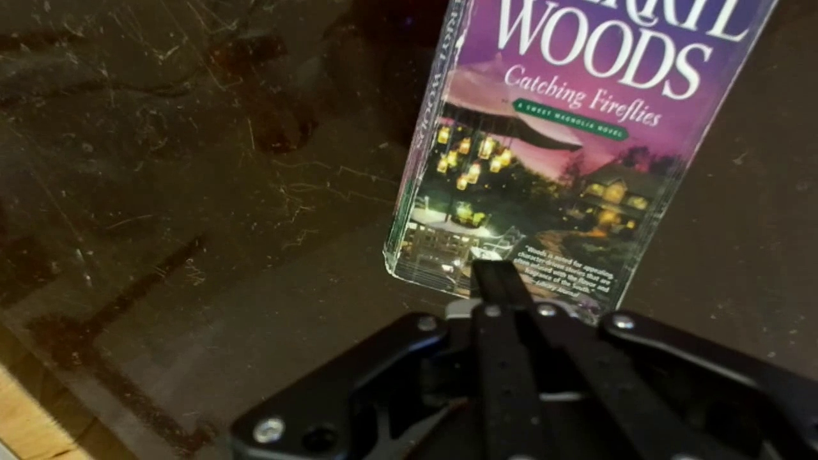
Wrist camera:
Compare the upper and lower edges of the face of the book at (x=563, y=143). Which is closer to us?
The upper edge
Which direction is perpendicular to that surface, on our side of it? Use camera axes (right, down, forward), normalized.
(-0.15, 0.37, -0.92)
